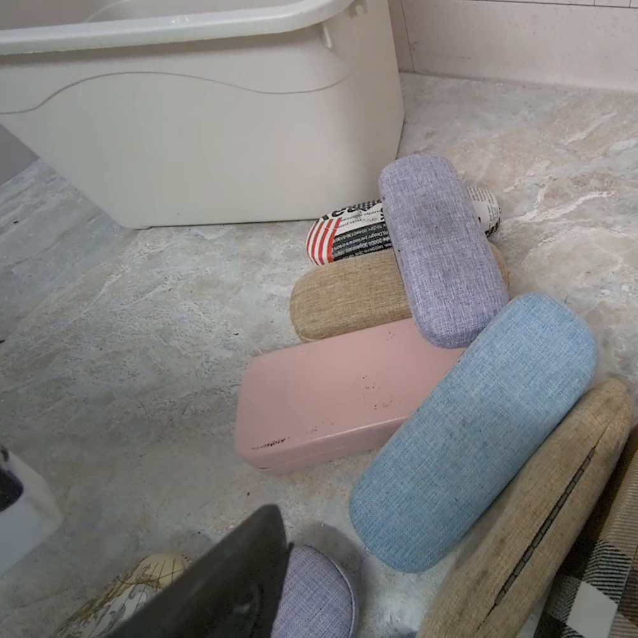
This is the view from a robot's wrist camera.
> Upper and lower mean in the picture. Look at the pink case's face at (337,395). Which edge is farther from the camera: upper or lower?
The upper edge.
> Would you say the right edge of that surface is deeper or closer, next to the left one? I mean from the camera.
Closer.
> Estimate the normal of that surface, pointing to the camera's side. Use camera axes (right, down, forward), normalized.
x=-0.37, y=-0.55, z=-0.75
